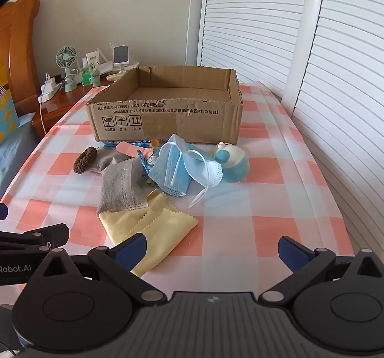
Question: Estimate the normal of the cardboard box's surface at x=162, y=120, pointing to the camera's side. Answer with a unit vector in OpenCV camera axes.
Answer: x=-0.08, y=0.71, z=-0.70

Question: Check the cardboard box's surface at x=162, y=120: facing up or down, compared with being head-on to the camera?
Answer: Down

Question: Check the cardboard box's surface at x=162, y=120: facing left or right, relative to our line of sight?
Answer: Left

